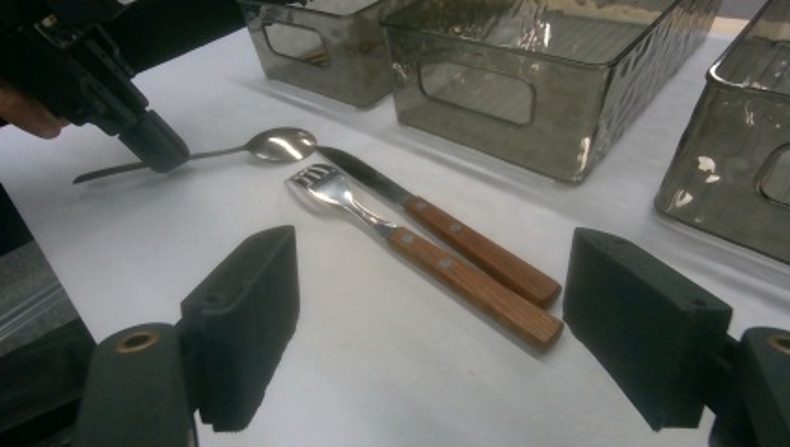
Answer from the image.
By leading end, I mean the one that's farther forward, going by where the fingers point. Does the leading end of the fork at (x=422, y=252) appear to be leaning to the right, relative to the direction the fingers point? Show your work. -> Ends: left (x=298, y=167); right (x=555, y=342)
Axis, right to left (right, down, forward): [-0.67, -0.45, 0.59]
Fingers: [-0.01, -0.31, 0.95]
Result: nope
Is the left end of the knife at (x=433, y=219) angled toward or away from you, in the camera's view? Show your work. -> Ends: left (x=318, y=143); right (x=554, y=300)
Axis, right to left (right, down, forward): [-0.63, -0.46, 0.63]
Result: away
